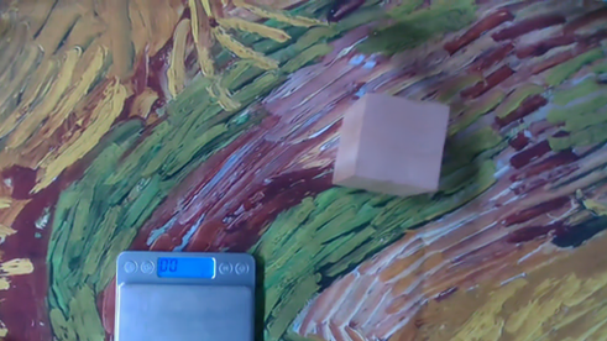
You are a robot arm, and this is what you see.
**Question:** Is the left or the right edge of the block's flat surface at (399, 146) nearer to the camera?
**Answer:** the left edge

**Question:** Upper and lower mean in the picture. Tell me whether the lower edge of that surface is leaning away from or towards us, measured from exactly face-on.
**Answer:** towards us

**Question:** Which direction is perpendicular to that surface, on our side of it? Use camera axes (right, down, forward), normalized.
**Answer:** x=0.15, y=-0.11, z=-0.98

